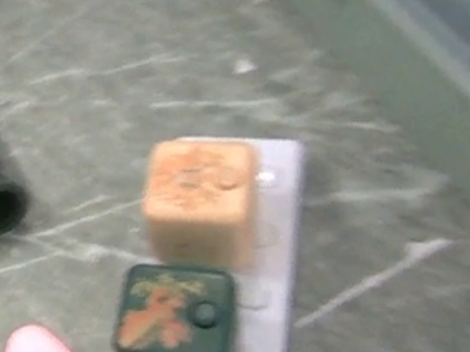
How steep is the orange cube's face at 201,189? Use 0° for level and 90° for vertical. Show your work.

Normal (right, down, forward): x=-0.03, y=-0.54, z=-0.84
Up: x=-0.01, y=-0.54, z=-0.84
Result: 1°

